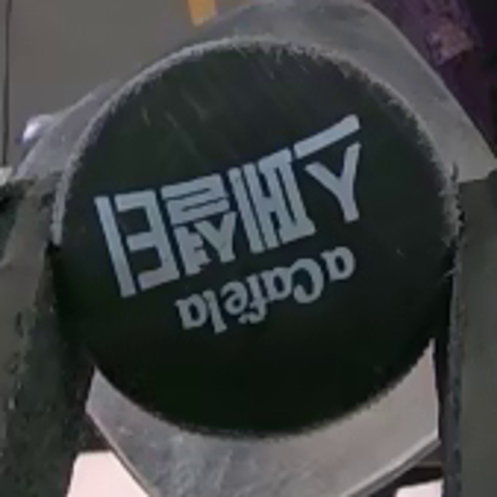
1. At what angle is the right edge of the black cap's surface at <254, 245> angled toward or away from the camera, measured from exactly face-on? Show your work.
Normal (right, down, forward): x=-0.07, y=0.13, z=-0.99
Result: Toward the camera by 4°.
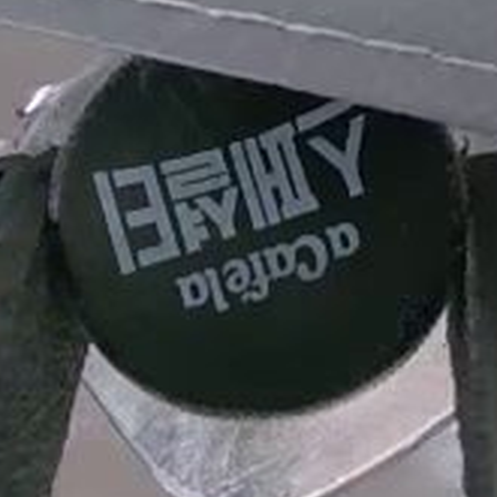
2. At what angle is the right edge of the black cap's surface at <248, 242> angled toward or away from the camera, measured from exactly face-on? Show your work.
Normal (right, down, forward): x=-0.08, y=0.02, z=-1.00
Result: Toward the camera by 5°.
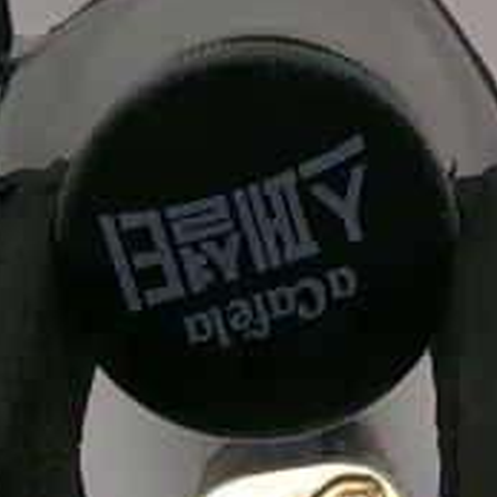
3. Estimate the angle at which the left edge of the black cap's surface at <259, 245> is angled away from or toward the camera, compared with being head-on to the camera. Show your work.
Normal (right, down, forward): x=-0.05, y=0.28, z=-0.96
Result: Away from the camera by 2°.
